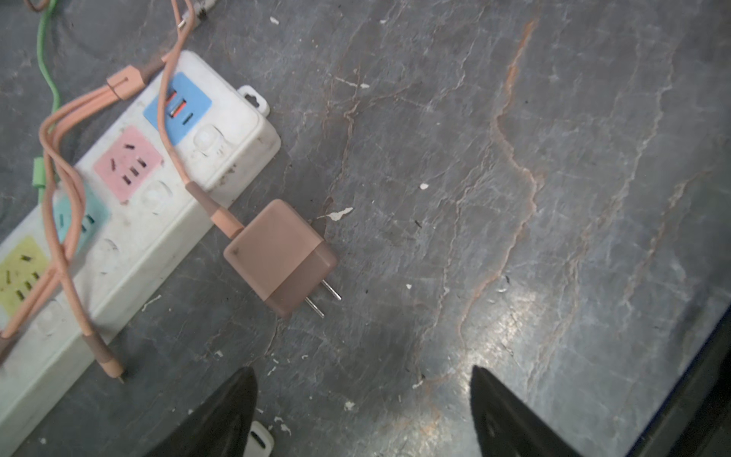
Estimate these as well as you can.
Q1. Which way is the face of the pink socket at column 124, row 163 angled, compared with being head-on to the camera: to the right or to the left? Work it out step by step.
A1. Normal (right, down, forward): (-0.12, -0.18, -0.98)
Result: left

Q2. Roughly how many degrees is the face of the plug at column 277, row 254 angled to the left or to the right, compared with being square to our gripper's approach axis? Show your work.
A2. Normal (right, down, forward): (0.09, -0.07, -0.99)
Fingers: (-0.02, -0.44, 0.90)
Result: right by 5°

